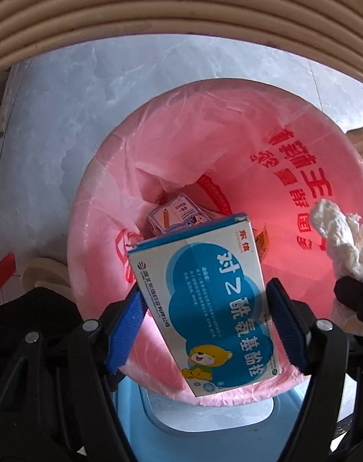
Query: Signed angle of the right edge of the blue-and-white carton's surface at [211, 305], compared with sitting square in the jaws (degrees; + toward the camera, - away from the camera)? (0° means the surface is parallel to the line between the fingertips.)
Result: -2
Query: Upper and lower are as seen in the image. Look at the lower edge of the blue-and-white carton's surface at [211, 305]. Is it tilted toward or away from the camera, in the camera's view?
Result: Away from the camera
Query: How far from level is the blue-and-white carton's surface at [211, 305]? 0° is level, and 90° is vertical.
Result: 12°
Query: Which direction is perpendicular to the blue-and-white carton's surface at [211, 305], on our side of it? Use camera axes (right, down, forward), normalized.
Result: x=-0.08, y=0.15, z=-0.98
